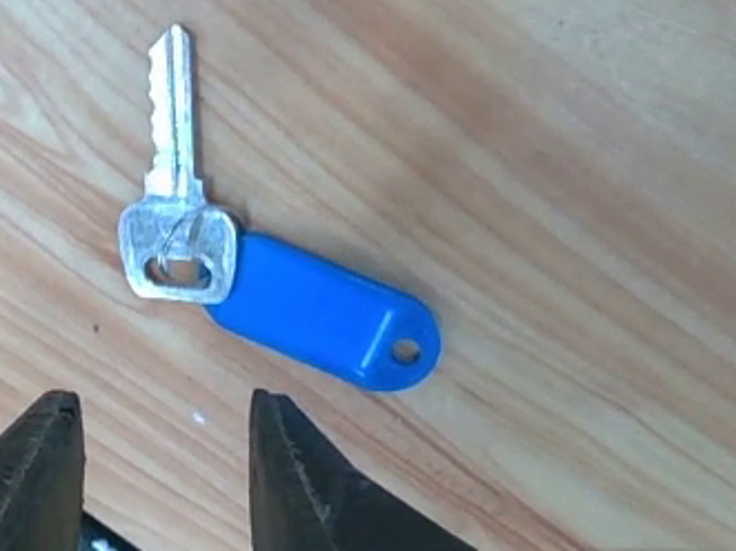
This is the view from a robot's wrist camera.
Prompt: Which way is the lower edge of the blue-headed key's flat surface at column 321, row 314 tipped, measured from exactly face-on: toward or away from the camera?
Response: Away

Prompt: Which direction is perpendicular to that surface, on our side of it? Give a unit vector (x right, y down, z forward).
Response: [-0.07, 0.29, -0.96]

